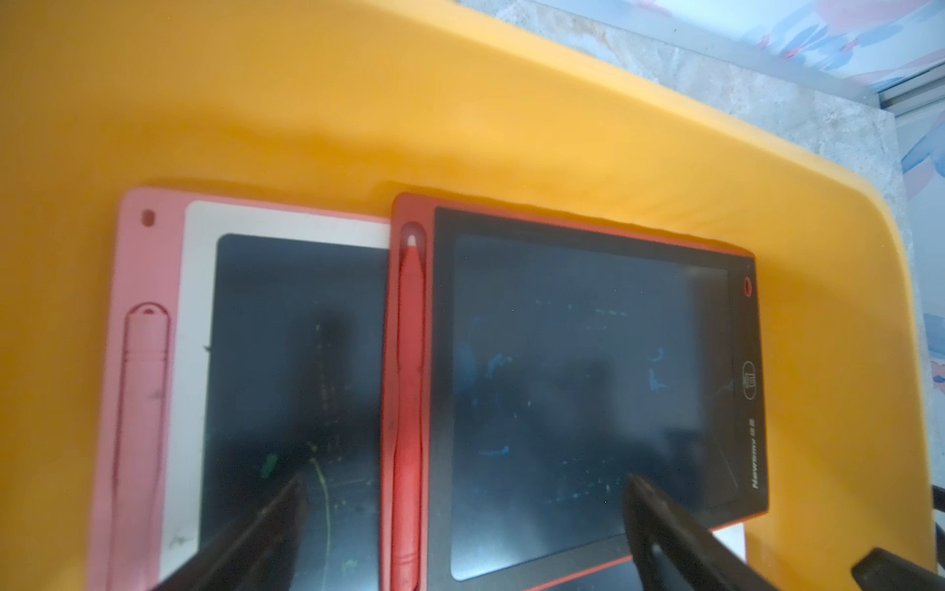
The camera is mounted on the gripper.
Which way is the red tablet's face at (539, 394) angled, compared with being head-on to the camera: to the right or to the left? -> Right.
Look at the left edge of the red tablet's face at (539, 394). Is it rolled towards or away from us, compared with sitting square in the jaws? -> Towards.
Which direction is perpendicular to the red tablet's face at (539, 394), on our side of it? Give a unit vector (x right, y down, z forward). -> (0.40, -0.10, -0.91)
